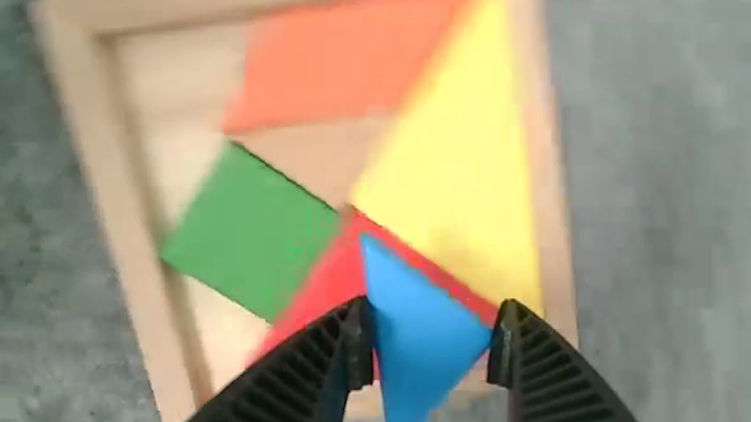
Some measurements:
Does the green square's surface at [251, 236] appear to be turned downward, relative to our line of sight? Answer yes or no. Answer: yes
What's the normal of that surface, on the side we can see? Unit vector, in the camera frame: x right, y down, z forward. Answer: [0.05, 0.13, -0.99]
